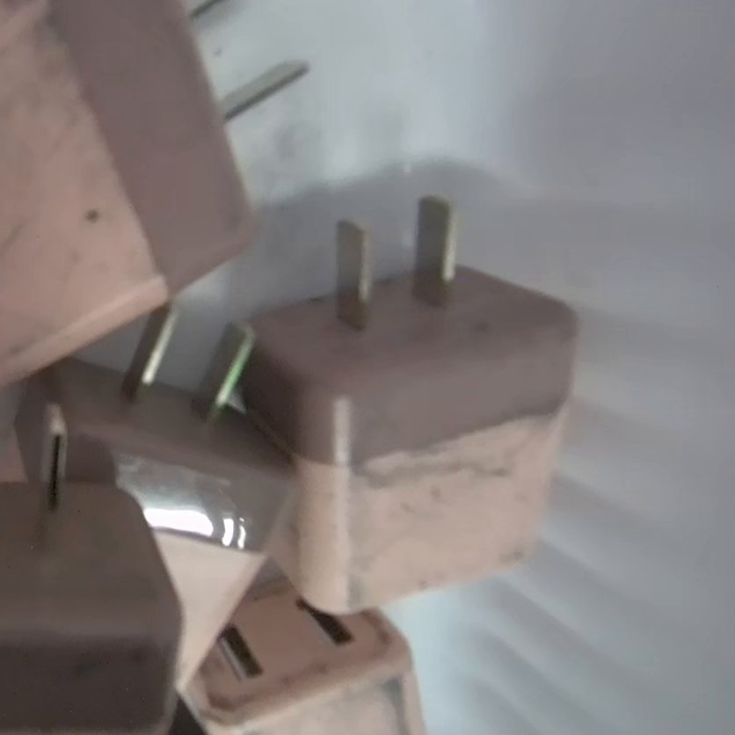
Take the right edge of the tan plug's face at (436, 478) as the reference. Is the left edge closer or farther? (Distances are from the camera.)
Closer

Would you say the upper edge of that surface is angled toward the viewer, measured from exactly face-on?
Yep

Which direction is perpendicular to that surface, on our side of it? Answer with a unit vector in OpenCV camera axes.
(0.55, 0.42, -0.72)

